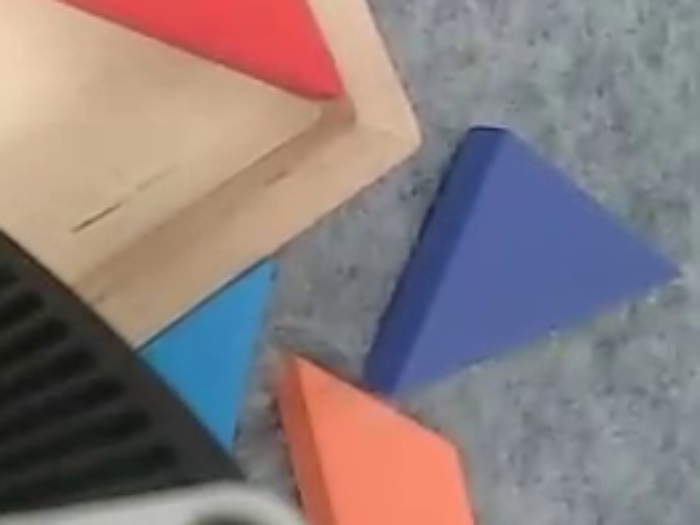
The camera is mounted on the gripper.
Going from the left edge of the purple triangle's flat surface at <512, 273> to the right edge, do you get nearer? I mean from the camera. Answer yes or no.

No.

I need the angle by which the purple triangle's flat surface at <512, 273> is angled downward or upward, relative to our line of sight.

Downward by 12 degrees.

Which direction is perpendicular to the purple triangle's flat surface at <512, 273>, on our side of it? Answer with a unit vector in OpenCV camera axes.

x=0.62, y=0.16, z=-0.77

